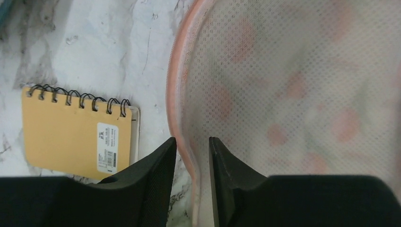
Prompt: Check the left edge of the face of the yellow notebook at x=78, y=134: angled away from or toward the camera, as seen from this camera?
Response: Away from the camera.

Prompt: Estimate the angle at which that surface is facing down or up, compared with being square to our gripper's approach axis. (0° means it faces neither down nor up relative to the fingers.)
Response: 33° up.

